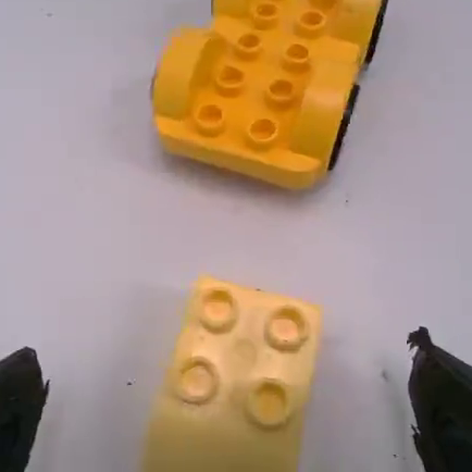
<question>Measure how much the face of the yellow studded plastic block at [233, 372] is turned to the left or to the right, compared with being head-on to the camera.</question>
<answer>to the left by 3°</answer>
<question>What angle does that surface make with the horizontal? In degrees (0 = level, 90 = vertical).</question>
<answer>3°</answer>
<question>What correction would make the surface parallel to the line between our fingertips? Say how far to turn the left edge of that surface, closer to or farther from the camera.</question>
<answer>turn it closer to the camera by 4°</answer>
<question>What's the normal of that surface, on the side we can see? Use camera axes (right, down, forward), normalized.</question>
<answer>x=-0.05, y=-0.37, z=-0.93</answer>
